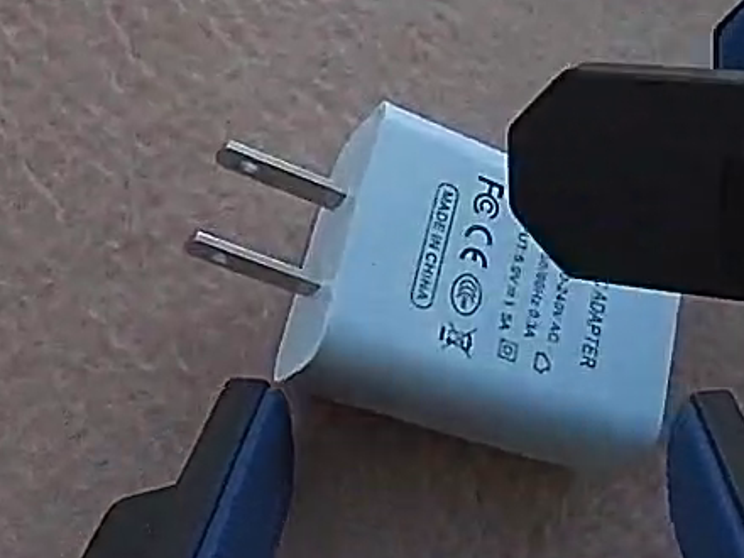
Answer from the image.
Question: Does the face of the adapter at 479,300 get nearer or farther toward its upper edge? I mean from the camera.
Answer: farther

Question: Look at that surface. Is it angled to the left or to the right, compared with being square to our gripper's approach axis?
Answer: to the right

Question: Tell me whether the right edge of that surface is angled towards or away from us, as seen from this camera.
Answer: away from us

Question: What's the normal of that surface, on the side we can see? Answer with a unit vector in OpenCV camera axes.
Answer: x=0.31, y=-0.24, z=-0.92

